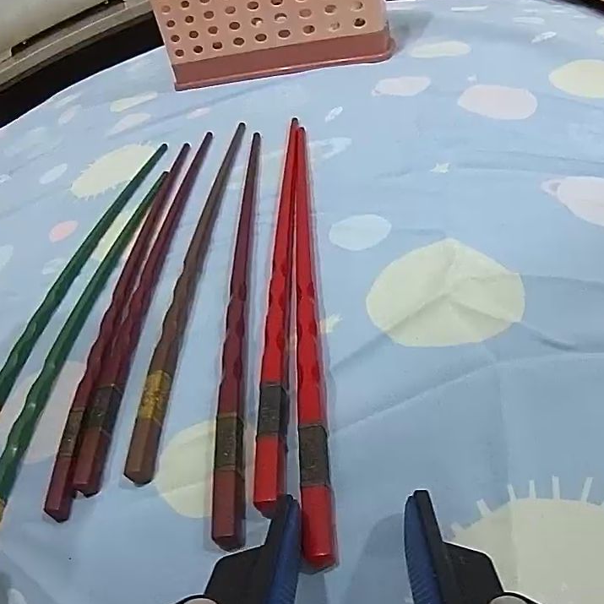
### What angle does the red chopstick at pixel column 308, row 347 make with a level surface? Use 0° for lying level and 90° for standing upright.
1°

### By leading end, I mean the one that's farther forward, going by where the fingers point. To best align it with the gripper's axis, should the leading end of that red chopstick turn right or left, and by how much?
Turn it 7° right

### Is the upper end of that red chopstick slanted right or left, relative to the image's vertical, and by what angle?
3° left

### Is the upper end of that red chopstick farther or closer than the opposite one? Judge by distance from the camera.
Farther

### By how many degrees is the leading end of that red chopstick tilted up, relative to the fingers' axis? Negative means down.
36

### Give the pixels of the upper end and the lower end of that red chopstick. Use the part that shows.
column 300, row 127 and column 322, row 568

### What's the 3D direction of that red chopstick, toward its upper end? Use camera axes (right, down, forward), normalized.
(-0.03, -0.67, 0.75)

